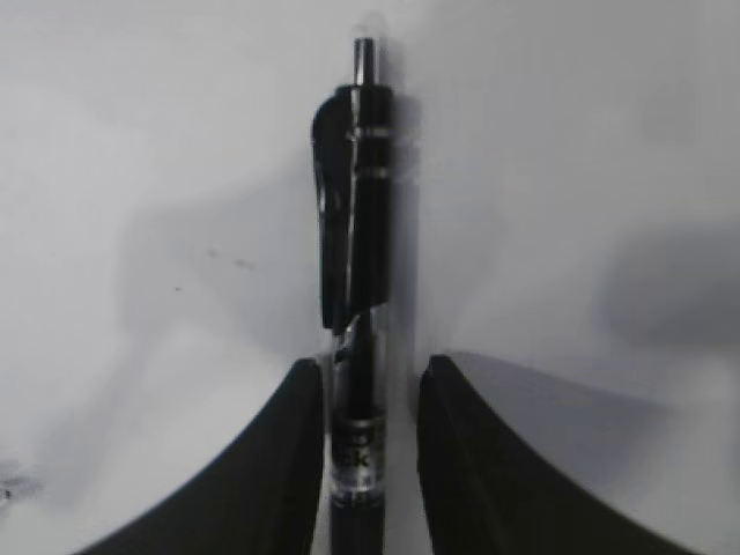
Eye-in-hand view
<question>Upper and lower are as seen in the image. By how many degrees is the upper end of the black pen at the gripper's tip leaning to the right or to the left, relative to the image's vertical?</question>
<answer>Left by 1°</answer>
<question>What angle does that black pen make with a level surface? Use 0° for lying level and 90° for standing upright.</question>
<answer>2°</answer>
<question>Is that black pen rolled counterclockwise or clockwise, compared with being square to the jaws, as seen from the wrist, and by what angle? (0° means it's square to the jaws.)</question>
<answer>0°</answer>
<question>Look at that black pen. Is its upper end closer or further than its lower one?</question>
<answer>Closer</answer>
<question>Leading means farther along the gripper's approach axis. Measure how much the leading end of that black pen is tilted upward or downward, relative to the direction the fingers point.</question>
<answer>Up by 71°</answer>
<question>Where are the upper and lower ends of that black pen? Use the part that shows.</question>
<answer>(354, 38) and (359, 554)</answer>
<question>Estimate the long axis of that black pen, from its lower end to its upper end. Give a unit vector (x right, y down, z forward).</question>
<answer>[-0.01, -0.99, -0.14]</answer>
